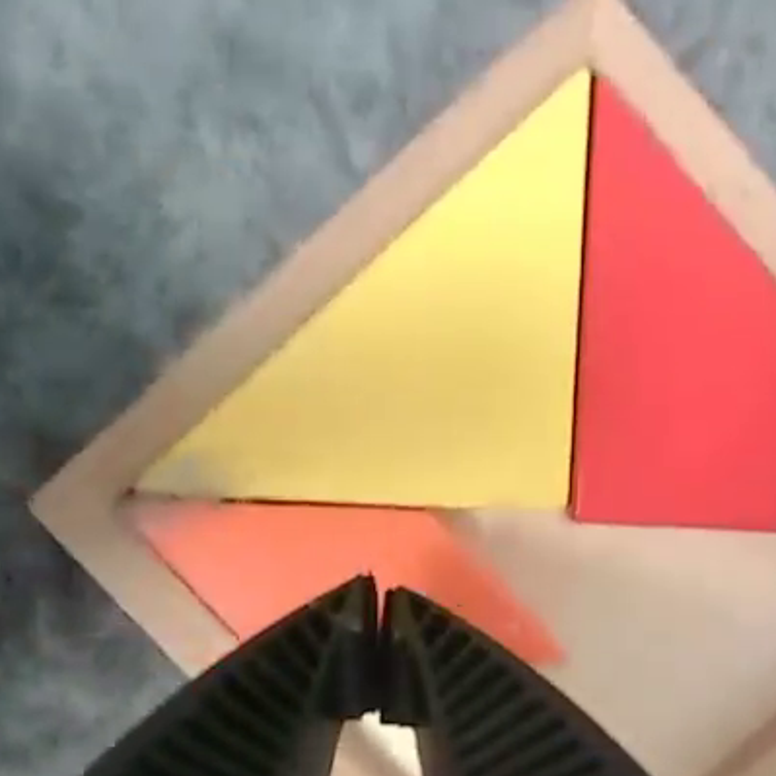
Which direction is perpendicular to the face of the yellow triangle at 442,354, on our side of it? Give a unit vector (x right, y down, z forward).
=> x=-0.04, y=-0.02, z=-1.00
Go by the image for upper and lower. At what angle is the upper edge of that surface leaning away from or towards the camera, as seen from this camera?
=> 3 degrees away.
